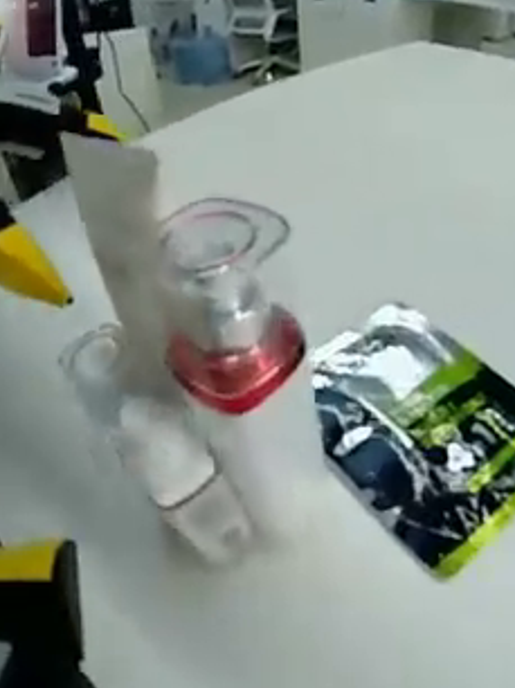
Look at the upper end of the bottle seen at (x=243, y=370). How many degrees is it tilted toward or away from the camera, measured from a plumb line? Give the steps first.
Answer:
Ends: upper (x=206, y=200); lower (x=290, y=538)
Axis, lower to upper (right, down, forward): x=-0.16, y=-0.78, z=-0.61
Up: x=-0.17, y=-0.68, z=-0.72
Result: away by 8 deg
